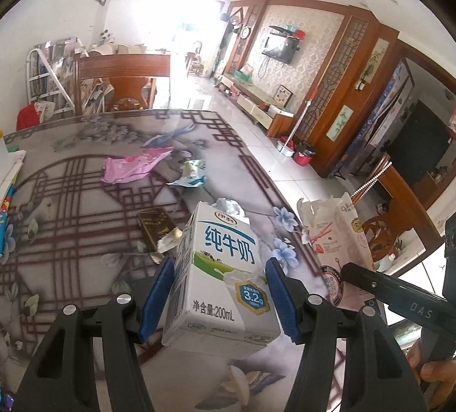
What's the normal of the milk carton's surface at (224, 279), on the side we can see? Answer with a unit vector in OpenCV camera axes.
x=0.48, y=-0.75, z=-0.45

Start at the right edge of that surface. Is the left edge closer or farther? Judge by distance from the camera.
closer

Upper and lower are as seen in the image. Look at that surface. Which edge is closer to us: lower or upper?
lower

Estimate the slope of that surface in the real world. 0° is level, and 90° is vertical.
20 degrees

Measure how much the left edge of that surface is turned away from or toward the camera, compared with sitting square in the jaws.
toward by 27 degrees

